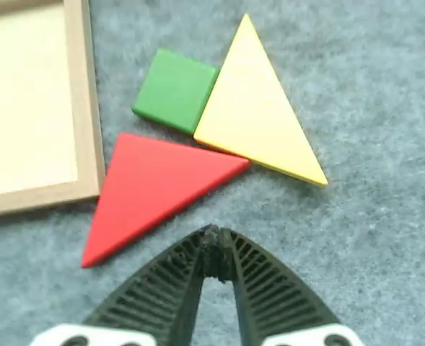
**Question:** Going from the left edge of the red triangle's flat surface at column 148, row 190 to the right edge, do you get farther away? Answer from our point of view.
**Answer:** Nope

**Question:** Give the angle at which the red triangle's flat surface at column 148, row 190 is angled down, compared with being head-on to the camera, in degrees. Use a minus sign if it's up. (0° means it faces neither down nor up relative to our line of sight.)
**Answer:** -6

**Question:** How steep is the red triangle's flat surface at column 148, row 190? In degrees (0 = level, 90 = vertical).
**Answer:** 2 deg

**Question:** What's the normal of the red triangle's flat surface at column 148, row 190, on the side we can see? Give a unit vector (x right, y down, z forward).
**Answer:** [-0.18, -0.15, -0.97]

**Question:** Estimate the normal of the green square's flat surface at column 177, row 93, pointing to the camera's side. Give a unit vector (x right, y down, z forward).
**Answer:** [-0.17, -0.10, -0.98]

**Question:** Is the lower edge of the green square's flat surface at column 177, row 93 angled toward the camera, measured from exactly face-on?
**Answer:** Yep

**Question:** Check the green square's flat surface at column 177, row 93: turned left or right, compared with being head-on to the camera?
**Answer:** Left

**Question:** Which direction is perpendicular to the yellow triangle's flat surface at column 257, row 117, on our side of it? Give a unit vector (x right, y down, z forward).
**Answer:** [-0.20, -0.13, -0.97]

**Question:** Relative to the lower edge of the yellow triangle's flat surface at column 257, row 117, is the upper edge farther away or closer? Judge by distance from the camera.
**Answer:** Farther away

